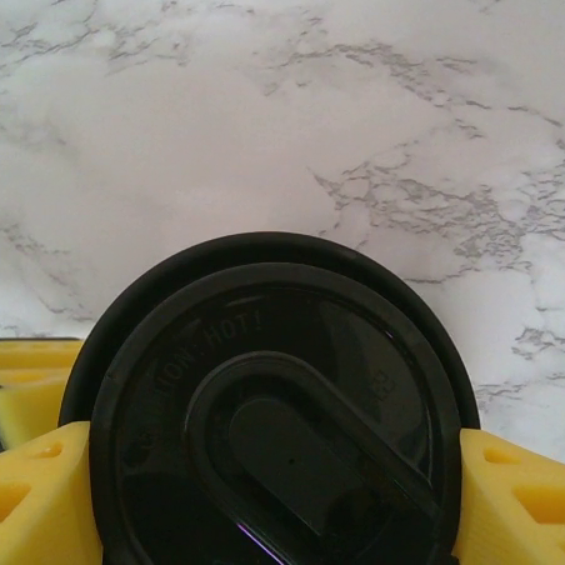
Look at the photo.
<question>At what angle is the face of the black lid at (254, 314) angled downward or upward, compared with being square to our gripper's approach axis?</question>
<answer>37 degrees up</answer>
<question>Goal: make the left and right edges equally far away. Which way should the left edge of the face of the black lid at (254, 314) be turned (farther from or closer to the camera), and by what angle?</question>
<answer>Turn it 1 degree farther from the camera</answer>
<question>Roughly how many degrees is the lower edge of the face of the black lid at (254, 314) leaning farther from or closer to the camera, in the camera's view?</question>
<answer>7 degrees closer</answer>
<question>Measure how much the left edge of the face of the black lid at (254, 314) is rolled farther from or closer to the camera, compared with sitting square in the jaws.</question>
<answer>3 degrees closer</answer>
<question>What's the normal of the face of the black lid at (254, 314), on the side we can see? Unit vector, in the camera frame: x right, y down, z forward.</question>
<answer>(0.07, -0.18, -0.98)</answer>
